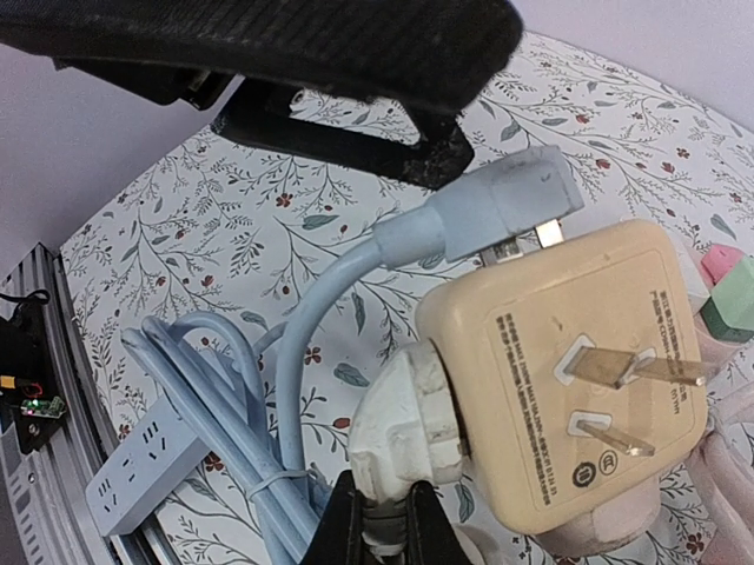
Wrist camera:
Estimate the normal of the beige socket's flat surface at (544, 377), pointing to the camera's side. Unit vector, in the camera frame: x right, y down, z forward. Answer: (-0.04, -0.09, -1.00)
